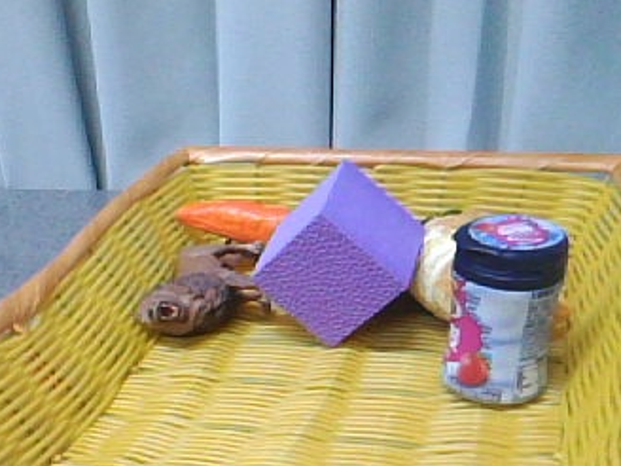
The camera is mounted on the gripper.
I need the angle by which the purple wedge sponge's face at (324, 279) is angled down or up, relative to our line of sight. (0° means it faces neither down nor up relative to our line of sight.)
Down by 34°.
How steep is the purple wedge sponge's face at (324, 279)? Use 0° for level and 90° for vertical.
81°.
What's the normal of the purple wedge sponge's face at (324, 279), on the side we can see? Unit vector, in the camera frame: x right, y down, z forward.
(-0.15, 0.51, -0.84)
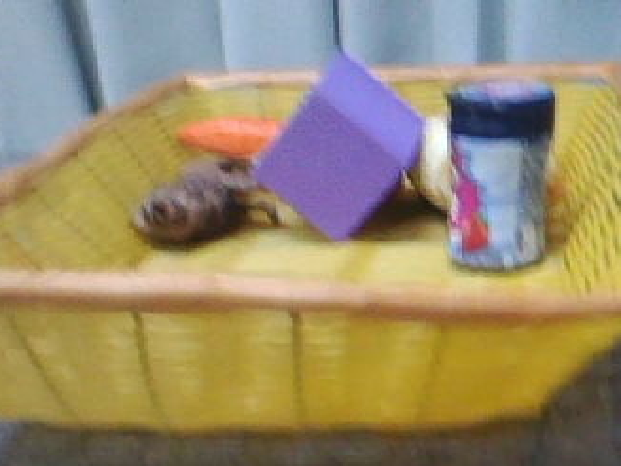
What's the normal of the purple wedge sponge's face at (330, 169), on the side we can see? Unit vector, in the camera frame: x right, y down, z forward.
(-0.17, 0.47, -0.87)
